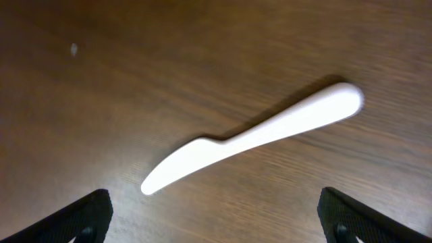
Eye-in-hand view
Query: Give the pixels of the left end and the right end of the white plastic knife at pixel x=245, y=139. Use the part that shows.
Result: x=138, y=181 and x=362, y=93
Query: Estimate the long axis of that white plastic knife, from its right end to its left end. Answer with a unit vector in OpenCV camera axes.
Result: (-0.87, 0.38, 0.30)
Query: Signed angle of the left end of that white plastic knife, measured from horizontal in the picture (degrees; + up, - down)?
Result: -22
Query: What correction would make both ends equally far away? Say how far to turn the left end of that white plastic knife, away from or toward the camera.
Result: turn it toward the camera by 16 degrees
